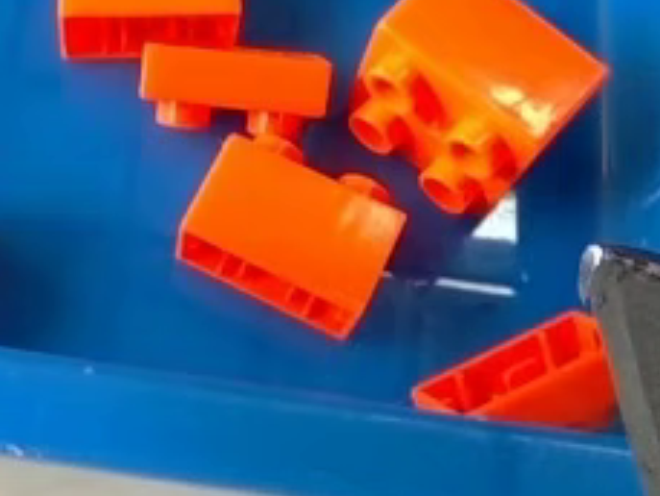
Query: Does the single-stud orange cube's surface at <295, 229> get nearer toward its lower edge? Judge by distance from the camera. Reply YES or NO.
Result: YES
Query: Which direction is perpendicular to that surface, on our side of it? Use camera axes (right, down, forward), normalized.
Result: [0.14, -0.21, -0.97]
